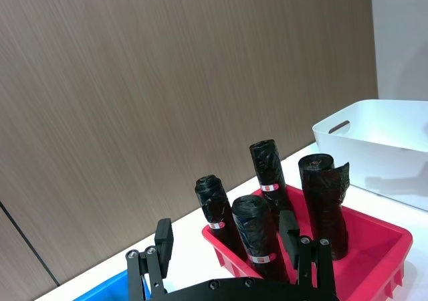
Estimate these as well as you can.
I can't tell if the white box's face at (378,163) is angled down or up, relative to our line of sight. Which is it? Down
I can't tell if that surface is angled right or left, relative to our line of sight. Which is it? Left
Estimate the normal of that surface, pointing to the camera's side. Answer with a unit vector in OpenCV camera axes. (-0.83, 0.47, -0.30)
